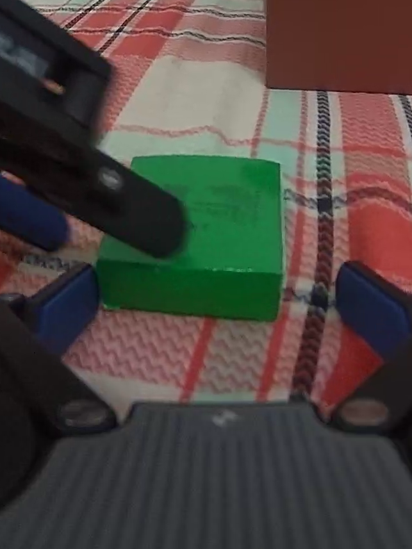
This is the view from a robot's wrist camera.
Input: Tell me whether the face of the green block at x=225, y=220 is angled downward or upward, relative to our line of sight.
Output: upward
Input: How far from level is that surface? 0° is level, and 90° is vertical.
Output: 1°
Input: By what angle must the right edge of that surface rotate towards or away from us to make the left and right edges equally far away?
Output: turn it 1° away from us
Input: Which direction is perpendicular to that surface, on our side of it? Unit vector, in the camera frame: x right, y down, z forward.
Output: x=-0.04, y=-0.65, z=-0.76
